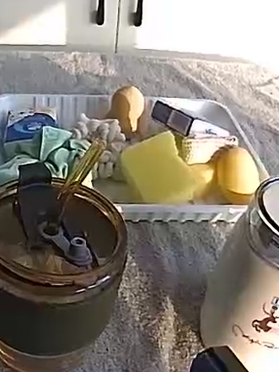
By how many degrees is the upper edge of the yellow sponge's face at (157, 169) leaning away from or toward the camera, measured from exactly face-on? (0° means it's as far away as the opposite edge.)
away by 28°
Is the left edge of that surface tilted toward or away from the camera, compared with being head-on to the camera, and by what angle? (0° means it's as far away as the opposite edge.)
0°
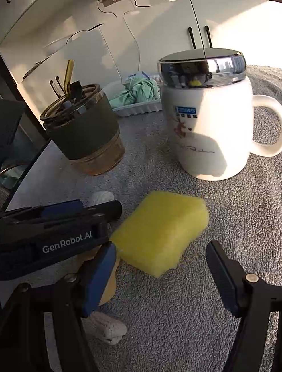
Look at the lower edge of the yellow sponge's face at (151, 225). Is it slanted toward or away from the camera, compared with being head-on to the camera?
toward
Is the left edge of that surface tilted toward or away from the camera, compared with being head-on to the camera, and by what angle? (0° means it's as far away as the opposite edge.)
away by 26°
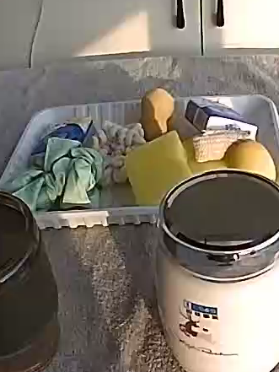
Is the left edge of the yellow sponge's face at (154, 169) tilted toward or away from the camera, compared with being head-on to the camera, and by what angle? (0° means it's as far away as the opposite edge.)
away by 22°
